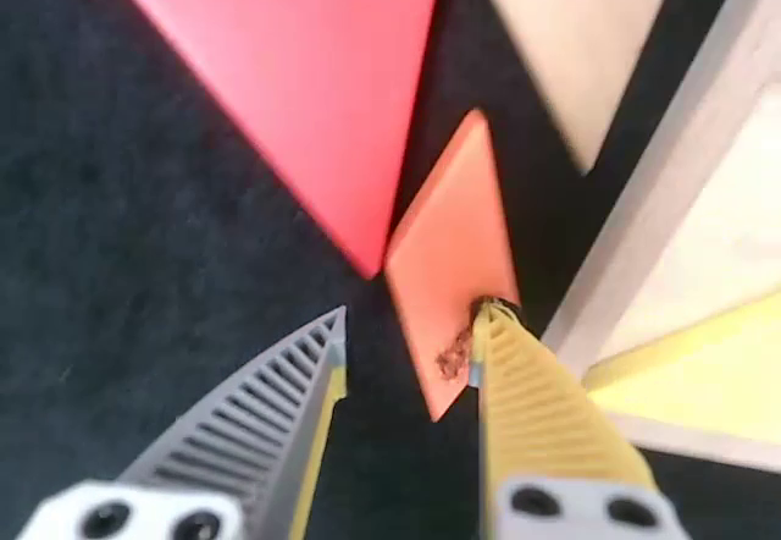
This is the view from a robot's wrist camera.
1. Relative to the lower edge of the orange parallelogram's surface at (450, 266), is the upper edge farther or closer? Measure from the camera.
Closer.
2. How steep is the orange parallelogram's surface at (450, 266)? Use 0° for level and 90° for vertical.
3 deg.
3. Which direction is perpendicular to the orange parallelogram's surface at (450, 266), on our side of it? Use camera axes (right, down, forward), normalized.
x=0.04, y=0.52, z=-0.85
